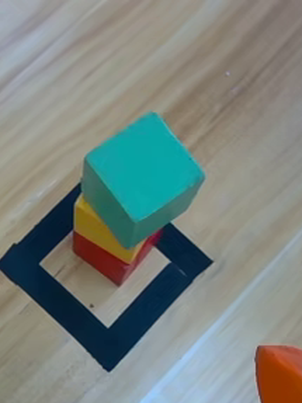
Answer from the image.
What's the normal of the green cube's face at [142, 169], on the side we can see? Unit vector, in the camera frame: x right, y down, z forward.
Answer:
(0.14, -0.36, -0.92)
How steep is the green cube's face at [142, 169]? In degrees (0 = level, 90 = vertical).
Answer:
2 deg.
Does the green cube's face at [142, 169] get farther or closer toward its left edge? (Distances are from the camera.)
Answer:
Closer.
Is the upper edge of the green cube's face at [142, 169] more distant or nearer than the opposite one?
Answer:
More distant.
